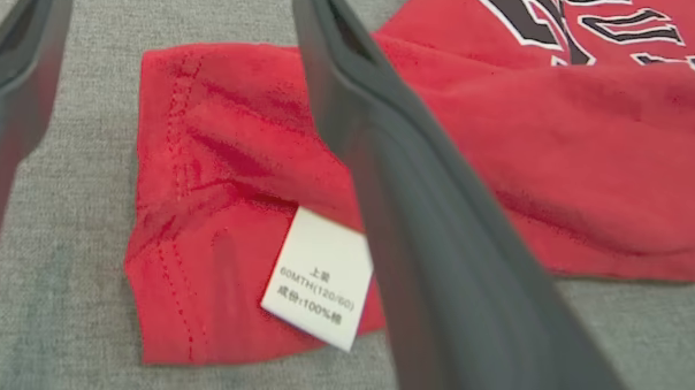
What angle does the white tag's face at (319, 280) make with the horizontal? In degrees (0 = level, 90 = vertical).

14 degrees.

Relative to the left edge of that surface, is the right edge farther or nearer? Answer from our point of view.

Farther.

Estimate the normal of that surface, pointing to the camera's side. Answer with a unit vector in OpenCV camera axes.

x=0.26, y=-0.26, z=-0.93

